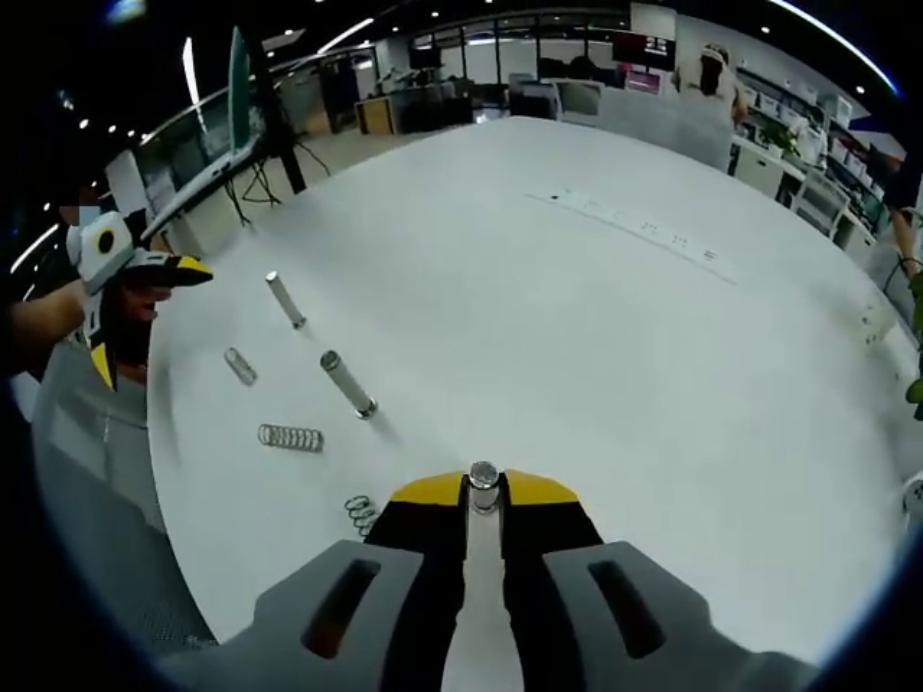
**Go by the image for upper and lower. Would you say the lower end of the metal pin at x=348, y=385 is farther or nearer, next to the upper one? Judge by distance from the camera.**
Farther.

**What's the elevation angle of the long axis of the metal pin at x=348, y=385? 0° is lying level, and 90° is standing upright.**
89°.

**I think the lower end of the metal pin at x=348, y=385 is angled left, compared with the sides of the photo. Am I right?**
Nope.

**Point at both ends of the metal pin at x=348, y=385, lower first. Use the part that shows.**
x=372, y=415 and x=324, y=354

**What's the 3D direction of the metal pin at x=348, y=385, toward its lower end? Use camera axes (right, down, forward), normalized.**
[0.12, 0.61, 0.79]

